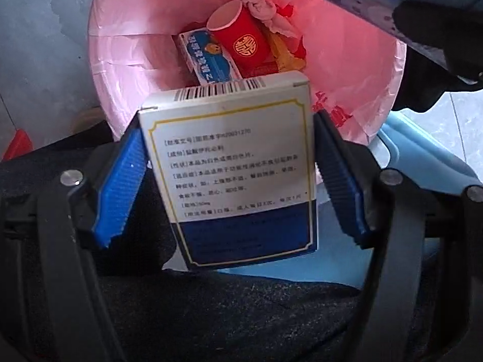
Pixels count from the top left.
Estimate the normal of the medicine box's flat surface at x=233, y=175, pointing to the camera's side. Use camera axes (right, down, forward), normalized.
(0.09, 0.52, -0.85)
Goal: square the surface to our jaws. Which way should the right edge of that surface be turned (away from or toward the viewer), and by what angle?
turn it 3 deg toward the viewer
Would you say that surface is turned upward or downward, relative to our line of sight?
down
